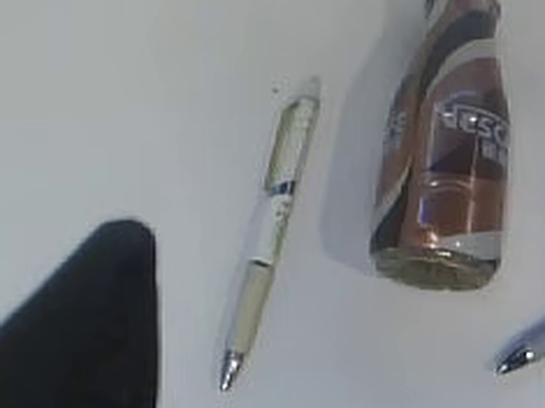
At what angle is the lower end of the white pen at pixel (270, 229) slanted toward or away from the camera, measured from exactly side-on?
16 degrees toward the camera

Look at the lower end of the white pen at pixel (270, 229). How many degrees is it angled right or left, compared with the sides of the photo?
14 degrees left

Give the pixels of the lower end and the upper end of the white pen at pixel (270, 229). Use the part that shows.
(228, 391) and (309, 78)

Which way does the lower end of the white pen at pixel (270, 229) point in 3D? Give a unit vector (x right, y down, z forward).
x=-0.24, y=0.93, z=-0.29

